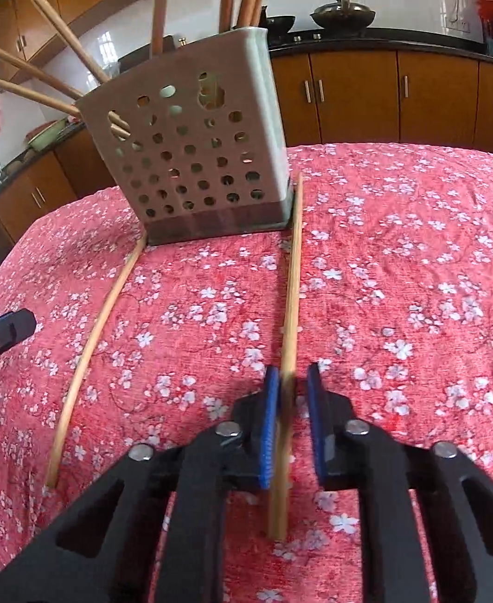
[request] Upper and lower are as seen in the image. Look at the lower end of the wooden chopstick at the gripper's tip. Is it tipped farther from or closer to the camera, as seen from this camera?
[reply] Closer.
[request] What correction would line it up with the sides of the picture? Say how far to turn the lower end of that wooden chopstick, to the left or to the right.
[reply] Turn it right by 4 deg.
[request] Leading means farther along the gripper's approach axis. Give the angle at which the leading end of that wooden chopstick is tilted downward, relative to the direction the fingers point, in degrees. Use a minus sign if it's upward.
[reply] -37
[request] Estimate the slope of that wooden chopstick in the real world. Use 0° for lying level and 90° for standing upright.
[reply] 0 deg.
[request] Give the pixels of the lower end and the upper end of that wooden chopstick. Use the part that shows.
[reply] (x=277, y=540) and (x=301, y=173)
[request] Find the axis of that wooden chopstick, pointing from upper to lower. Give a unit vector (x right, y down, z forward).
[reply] (-0.15, 0.79, -0.60)
